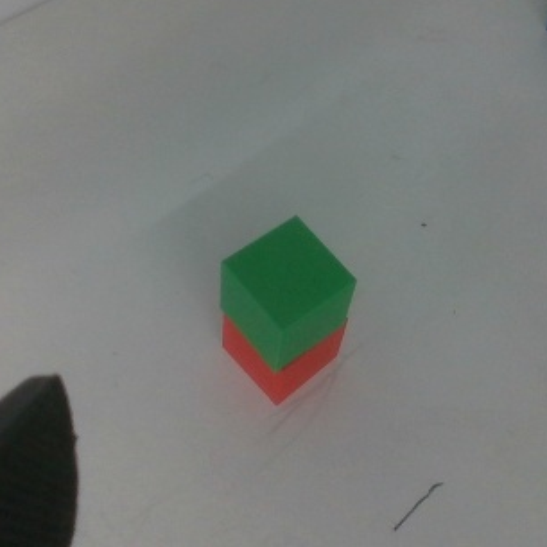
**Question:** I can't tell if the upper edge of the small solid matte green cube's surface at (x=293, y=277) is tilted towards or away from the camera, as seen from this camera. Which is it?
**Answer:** away

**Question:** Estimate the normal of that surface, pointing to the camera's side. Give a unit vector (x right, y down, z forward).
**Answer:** [0.04, -0.40, -0.91]

